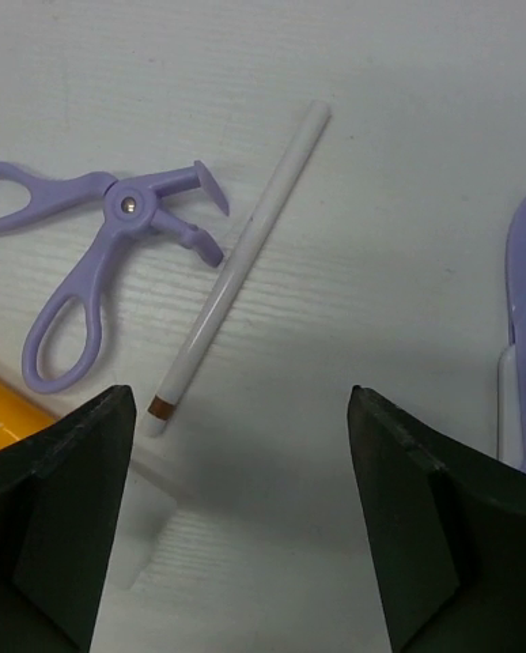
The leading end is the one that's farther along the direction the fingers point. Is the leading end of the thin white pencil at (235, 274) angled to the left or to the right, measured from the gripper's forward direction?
to the right
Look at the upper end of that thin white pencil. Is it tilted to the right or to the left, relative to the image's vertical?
to the right
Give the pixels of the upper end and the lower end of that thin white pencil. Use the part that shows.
(326, 103) and (148, 436)
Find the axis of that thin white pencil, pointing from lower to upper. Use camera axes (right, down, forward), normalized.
(0.47, -0.88, 0.02)
